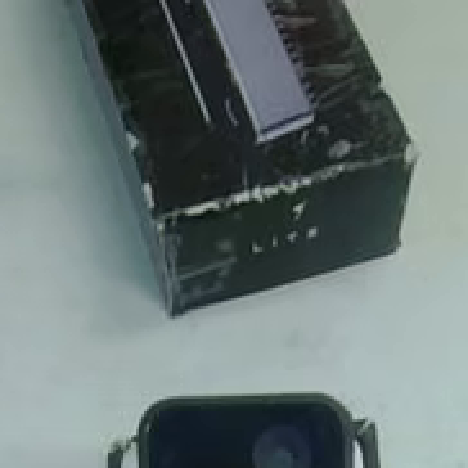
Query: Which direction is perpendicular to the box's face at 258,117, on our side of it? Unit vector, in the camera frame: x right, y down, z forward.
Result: x=-0.03, y=-0.72, z=-0.69
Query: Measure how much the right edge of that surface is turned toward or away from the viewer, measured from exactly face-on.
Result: 1 degree toward.
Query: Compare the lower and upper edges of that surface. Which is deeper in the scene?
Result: Upper.
